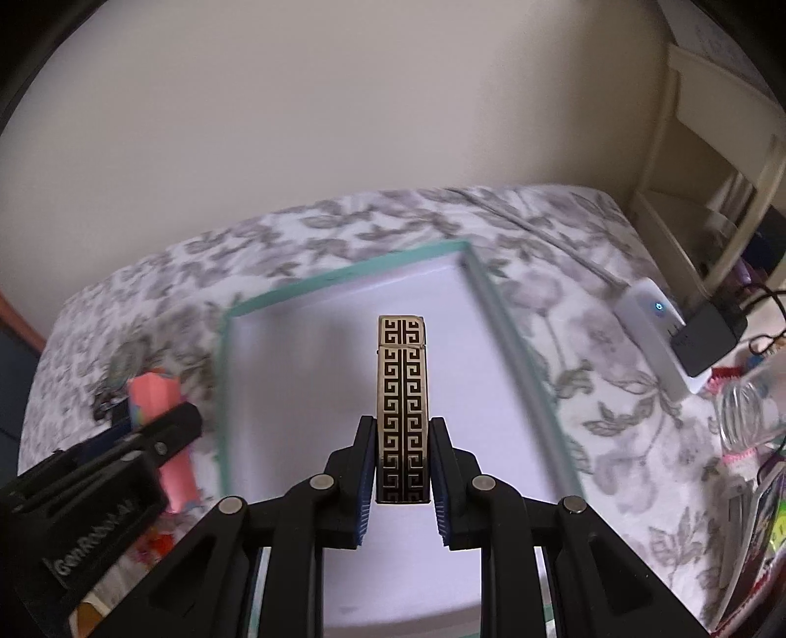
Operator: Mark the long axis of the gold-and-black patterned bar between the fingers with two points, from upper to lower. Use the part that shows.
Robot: <402, 315> and <402, 503>
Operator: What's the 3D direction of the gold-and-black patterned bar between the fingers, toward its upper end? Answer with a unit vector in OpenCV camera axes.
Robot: (0.01, -0.84, 0.54)
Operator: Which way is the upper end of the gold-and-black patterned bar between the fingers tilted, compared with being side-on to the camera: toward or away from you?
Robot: Away
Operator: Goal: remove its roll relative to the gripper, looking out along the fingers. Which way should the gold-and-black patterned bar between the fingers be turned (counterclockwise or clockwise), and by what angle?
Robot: 0 deg
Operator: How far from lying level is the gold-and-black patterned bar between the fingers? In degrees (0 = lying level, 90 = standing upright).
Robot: 2 deg
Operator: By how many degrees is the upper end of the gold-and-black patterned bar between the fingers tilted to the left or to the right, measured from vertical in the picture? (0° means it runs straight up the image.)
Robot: 0 deg
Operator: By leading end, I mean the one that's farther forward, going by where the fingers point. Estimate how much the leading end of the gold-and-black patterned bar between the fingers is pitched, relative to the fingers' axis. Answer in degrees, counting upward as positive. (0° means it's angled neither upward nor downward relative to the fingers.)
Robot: 48
